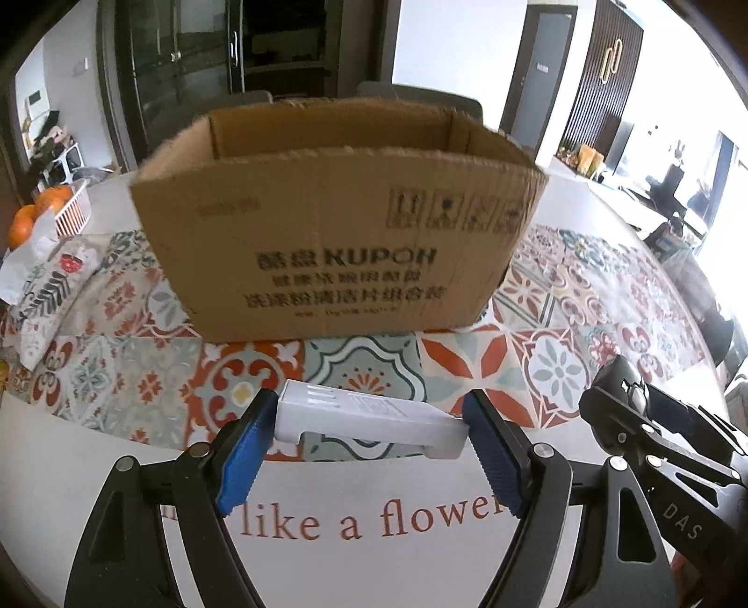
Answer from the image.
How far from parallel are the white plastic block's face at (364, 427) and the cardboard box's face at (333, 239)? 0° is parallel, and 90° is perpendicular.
44°
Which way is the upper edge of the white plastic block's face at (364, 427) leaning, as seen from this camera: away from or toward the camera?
Toward the camera
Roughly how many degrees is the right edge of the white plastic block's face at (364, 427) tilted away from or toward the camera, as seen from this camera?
Away from the camera by 6°
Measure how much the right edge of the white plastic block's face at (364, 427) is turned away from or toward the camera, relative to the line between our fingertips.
Away from the camera by 5°
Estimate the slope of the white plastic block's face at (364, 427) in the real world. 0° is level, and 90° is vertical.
46°
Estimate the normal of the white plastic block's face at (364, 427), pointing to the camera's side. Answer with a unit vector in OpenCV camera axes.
[0.11, 0.13, -0.99]
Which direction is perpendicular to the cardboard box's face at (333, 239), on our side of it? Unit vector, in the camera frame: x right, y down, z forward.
[0.13, 0.78, -0.61]
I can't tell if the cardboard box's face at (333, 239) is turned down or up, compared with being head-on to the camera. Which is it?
Down
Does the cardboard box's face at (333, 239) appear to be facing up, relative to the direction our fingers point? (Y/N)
N
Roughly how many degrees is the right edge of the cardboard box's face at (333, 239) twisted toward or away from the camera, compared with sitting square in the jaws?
Away from the camera by 7°
